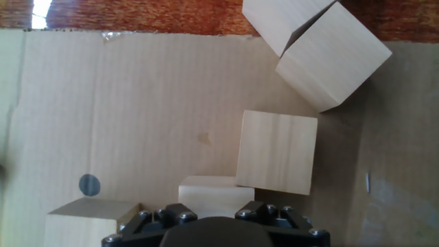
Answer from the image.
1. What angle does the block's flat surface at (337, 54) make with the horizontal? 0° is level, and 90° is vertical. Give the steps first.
Normal (right, down, forward): (-0.09, -0.06, -0.99)
Up: (-0.05, -0.06, -1.00)
Result: 2°
